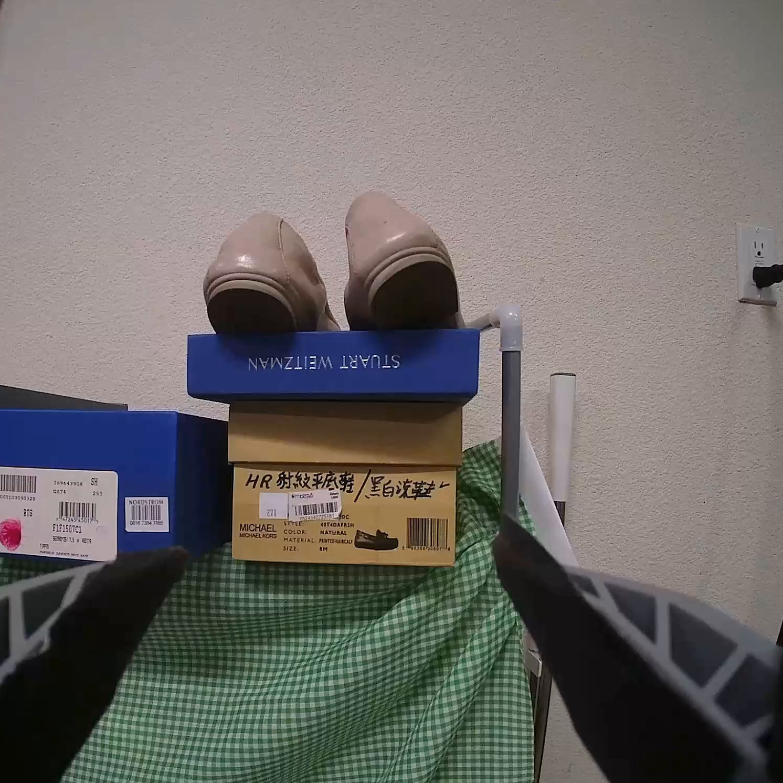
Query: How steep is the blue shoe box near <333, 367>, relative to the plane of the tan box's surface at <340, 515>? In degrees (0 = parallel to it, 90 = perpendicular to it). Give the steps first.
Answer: Ends: left <186, 368>; right <479, 367>
Axis, right to left (right, down, forward): (-1.00, -0.01, 0.05)
Other normal: (0.05, -0.07, -1.00)
Result: 6°
